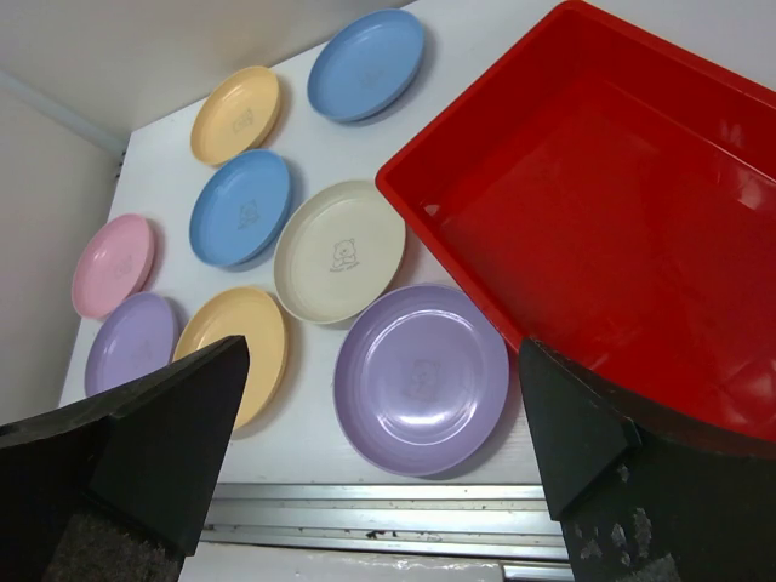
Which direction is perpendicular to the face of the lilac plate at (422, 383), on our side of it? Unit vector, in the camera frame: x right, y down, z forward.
x=-0.46, y=-0.33, z=-0.83
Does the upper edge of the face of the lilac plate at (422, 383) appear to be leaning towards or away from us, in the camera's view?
away
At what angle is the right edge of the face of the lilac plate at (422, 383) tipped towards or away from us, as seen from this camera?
24° towards
